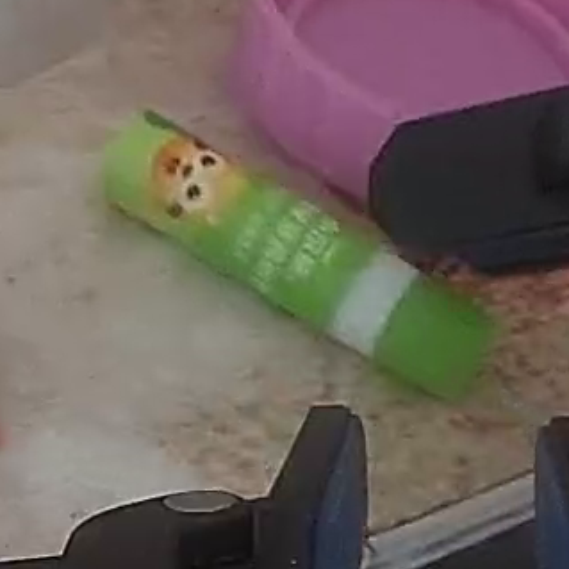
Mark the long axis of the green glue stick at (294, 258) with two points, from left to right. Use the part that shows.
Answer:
(109, 140) and (481, 373)
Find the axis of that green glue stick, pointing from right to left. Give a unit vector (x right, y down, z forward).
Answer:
(-0.83, -0.52, 0.19)
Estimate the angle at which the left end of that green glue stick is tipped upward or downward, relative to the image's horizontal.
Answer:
up by 32°
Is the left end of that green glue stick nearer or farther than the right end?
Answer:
farther
